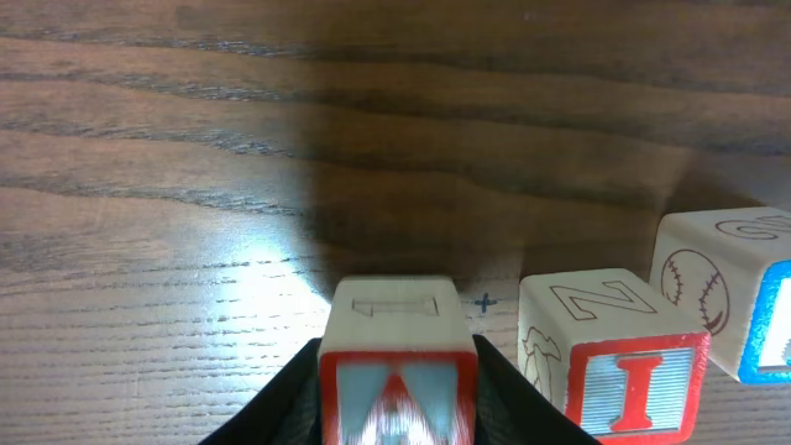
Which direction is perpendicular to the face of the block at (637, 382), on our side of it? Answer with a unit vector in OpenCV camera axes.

[0.04, 0.32, -0.95]

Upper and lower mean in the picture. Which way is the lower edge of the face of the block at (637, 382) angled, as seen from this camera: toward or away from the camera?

Away.

